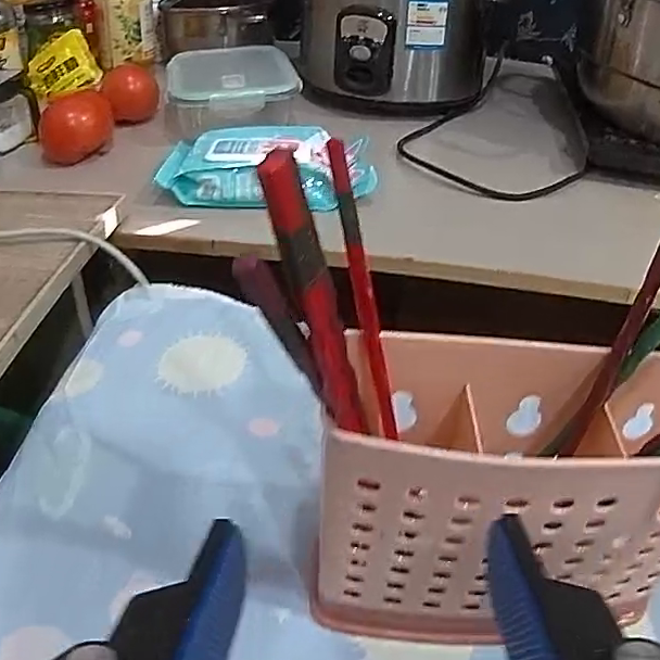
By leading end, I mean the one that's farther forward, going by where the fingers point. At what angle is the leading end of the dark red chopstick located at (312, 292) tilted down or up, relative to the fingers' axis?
Down by 62°.

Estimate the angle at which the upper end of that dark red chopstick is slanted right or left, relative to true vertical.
Left by 15°.

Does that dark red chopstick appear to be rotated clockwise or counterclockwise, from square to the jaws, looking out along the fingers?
Counterclockwise.

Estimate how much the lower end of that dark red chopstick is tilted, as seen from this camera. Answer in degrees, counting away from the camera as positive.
39

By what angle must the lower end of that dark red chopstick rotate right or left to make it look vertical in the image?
Turn it left by 16°.

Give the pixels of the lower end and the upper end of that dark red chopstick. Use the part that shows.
(353, 435) and (272, 149)

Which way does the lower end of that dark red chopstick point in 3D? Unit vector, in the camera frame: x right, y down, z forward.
(0.21, 0.74, 0.64)

